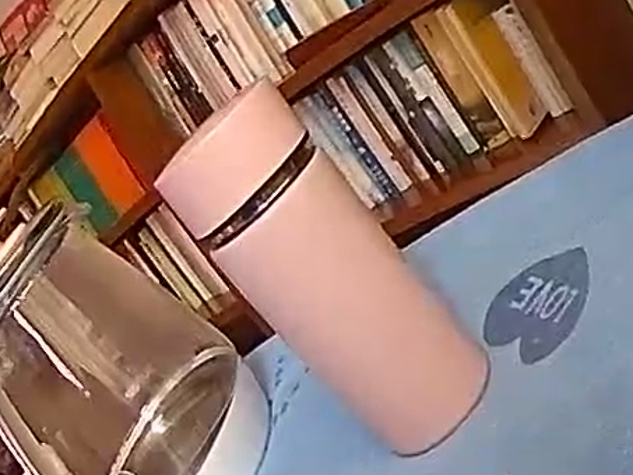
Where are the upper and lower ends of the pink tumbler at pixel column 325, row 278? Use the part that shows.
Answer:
column 208, row 119 and column 455, row 427
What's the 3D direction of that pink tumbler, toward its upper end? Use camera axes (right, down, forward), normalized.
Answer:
x=-0.63, y=-0.74, z=-0.24
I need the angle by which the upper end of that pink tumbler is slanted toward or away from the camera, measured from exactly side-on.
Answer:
Toward by 17°
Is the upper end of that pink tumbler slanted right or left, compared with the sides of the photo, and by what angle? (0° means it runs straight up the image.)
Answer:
Left by 39°
